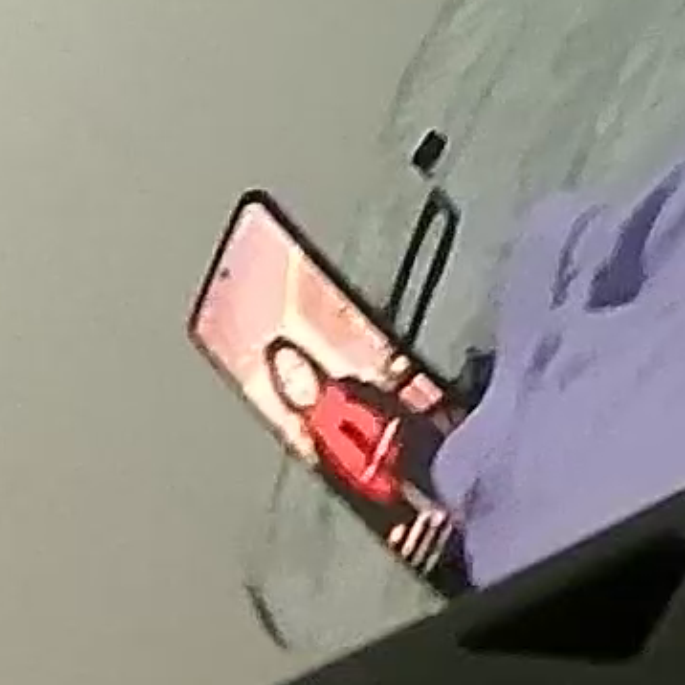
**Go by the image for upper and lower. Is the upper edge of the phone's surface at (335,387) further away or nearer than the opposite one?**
nearer

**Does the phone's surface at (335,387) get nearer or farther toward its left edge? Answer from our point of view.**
farther

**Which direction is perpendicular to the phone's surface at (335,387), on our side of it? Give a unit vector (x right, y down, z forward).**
[-0.61, 0.17, -0.77]

